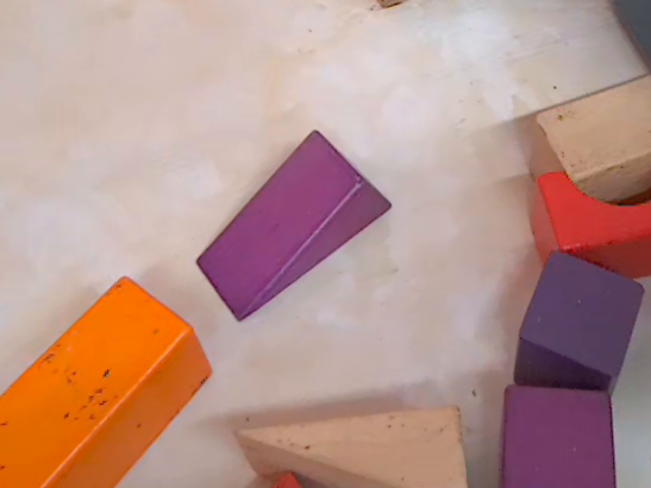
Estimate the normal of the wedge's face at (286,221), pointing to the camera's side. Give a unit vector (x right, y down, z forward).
(-0.39, -0.26, -0.88)
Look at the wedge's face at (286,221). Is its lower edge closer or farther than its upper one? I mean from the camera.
Closer.
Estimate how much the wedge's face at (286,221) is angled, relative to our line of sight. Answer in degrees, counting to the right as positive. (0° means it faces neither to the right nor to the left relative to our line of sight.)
-27
